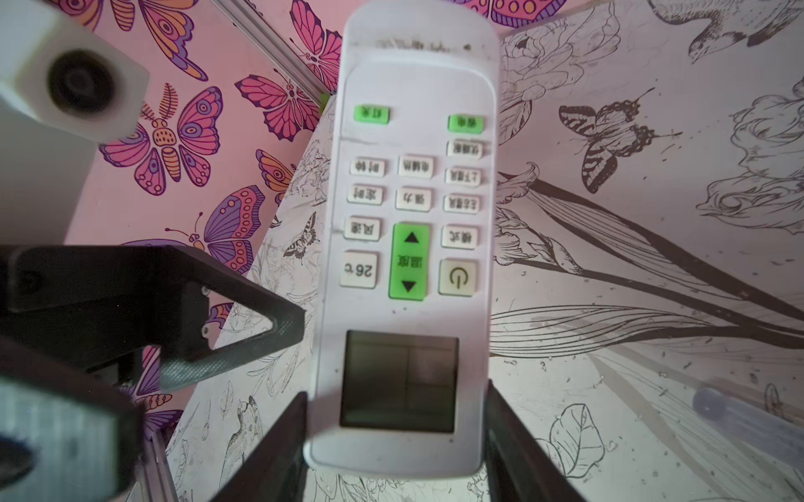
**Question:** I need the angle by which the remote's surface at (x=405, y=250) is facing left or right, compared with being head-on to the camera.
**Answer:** 1° right

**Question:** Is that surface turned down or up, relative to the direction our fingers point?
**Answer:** up

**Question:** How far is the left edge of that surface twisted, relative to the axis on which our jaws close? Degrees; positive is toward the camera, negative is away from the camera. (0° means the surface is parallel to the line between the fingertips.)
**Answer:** -2

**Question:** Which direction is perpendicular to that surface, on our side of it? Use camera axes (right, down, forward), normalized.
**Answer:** [0.00, -0.08, -1.00]

